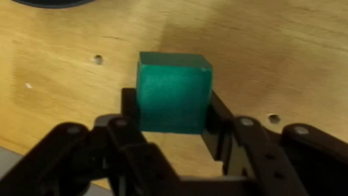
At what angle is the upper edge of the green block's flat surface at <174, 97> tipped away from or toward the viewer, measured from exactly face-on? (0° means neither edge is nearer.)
17 degrees toward the viewer
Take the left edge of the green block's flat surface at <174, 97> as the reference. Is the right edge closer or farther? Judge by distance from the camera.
farther
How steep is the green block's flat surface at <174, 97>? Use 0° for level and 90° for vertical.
19 degrees
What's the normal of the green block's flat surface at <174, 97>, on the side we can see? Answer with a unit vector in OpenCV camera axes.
x=0.14, y=0.29, z=-0.95
